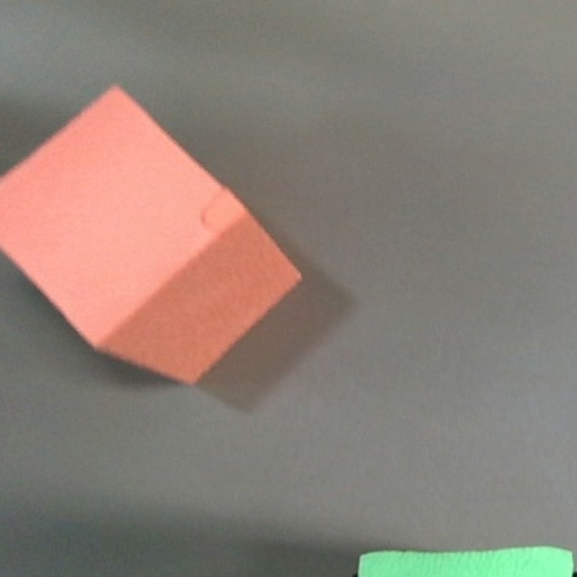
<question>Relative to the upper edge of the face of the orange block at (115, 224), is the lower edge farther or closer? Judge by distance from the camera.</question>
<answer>Closer</answer>
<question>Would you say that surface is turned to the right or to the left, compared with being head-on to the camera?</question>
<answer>Left</answer>
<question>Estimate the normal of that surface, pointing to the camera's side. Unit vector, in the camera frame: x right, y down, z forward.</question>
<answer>[-0.31, -0.33, -0.89]</answer>
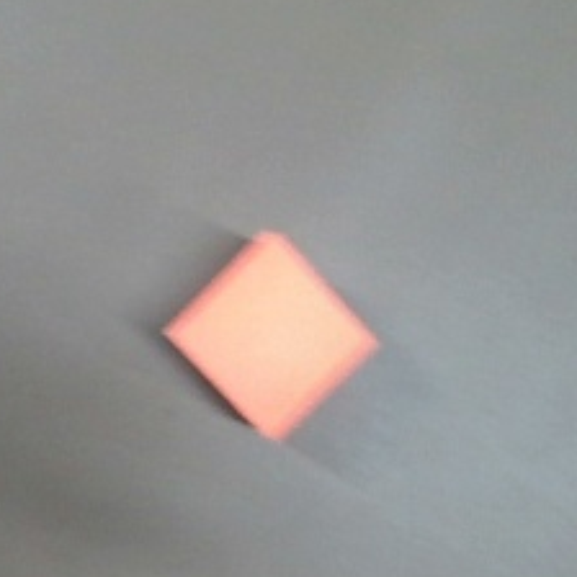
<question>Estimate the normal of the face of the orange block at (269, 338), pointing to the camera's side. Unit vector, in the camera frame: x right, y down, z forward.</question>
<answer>[0.04, -0.08, -1.00]</answer>
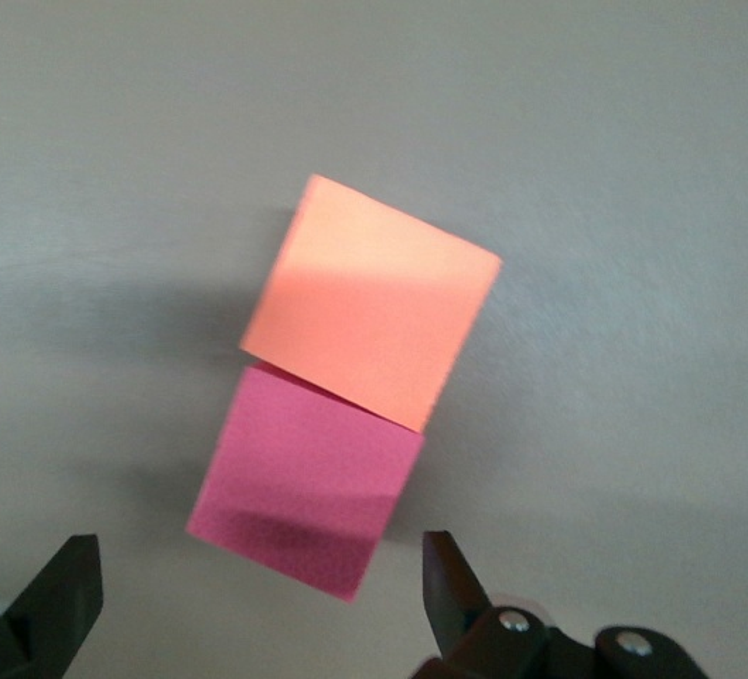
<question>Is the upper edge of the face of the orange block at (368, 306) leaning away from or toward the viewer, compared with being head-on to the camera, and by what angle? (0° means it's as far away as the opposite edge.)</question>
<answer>0°</answer>
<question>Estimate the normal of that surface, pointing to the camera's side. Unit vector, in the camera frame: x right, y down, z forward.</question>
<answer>[-0.04, 0.06, -1.00]</answer>
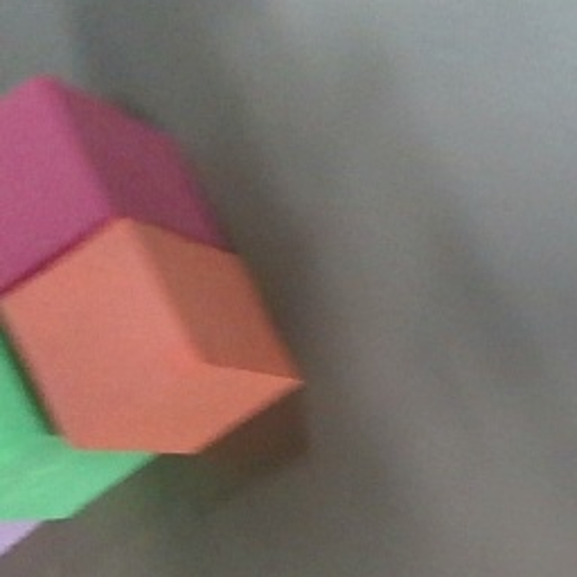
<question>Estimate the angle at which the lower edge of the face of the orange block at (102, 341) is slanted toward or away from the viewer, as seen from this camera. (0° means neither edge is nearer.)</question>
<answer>5° toward</answer>
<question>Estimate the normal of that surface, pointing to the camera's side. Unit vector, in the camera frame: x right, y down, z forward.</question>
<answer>[-0.45, -0.13, -0.88]</answer>
